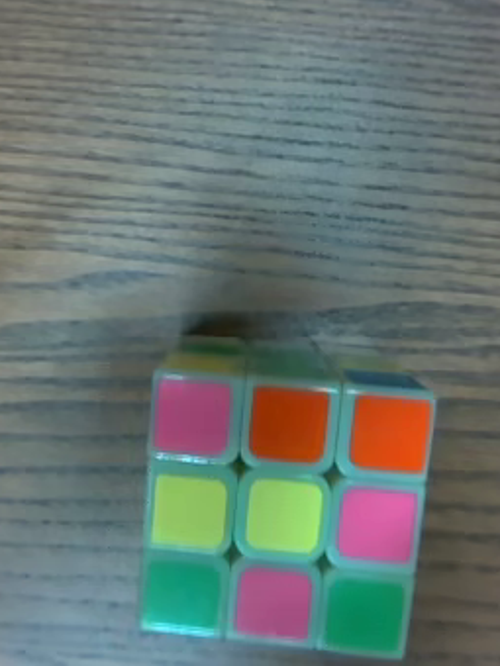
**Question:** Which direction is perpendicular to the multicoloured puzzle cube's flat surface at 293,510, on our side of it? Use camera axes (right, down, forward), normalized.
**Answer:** x=0.01, y=0.13, z=-0.99

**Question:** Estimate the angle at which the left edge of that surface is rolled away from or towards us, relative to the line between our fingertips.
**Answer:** away by 3°

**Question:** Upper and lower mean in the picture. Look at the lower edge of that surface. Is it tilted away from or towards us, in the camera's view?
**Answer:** away

